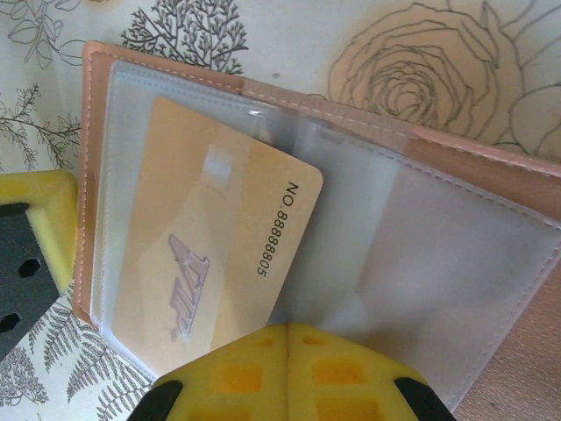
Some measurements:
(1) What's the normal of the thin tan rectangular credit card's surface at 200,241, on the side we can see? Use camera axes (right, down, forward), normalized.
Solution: (-0.50, 0.16, -0.85)
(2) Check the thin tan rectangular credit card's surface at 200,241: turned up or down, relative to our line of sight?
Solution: down
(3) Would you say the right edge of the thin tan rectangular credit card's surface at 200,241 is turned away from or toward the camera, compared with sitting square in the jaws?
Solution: toward
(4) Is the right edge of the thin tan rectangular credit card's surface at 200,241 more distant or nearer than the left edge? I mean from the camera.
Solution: nearer
